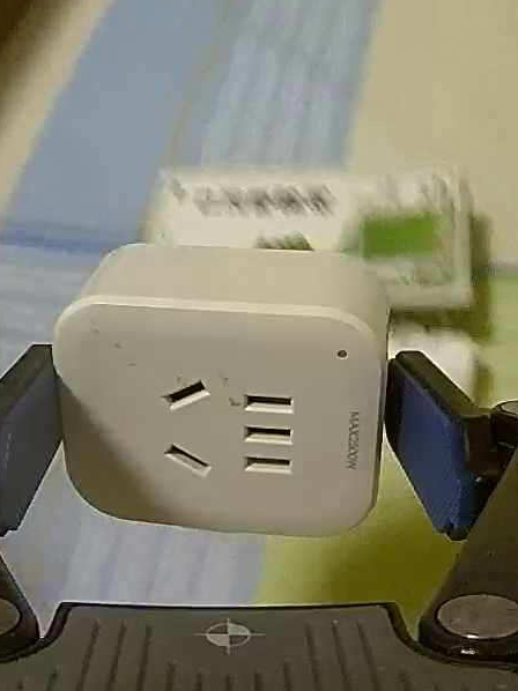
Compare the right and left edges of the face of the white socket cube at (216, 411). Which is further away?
left
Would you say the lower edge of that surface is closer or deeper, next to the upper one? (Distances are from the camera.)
deeper
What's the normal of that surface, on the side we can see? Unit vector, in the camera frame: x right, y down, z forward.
(-0.11, 0.48, -0.87)
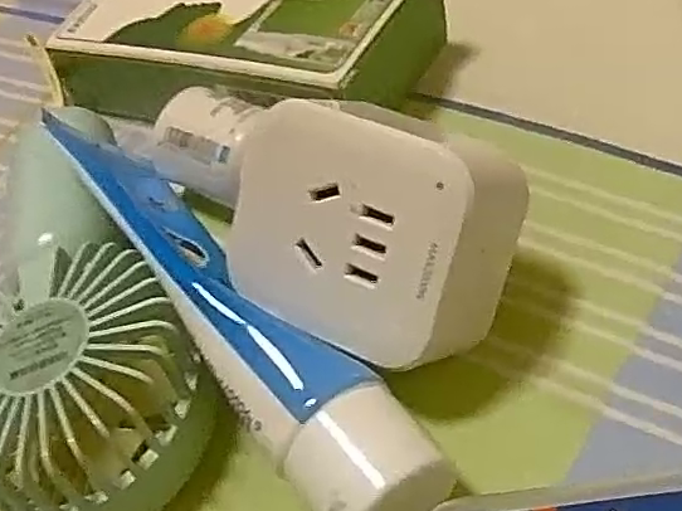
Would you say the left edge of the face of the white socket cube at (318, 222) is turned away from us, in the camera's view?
yep
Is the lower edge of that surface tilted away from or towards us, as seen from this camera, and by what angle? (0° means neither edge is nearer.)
0°
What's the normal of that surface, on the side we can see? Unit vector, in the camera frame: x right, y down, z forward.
(-0.57, 0.04, -0.82)
